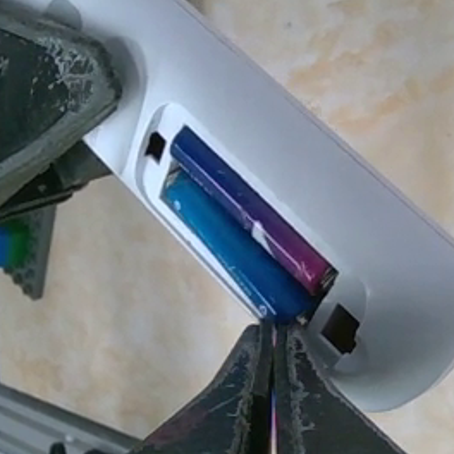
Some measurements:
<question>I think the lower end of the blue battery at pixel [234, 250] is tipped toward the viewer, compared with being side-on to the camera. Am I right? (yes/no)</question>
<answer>Yes.</answer>
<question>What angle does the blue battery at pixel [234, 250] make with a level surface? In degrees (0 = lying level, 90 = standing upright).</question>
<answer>4°.</answer>
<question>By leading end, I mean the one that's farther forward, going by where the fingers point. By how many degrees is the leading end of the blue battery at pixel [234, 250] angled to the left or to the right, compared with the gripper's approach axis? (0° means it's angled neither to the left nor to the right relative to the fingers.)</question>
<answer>Left by 43°.</answer>
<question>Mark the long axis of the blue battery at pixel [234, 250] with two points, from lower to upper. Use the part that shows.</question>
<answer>[301, 321] and [166, 178]</answer>
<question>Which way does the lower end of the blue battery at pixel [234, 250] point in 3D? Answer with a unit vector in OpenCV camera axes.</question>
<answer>(0.63, 0.67, -0.39)</answer>
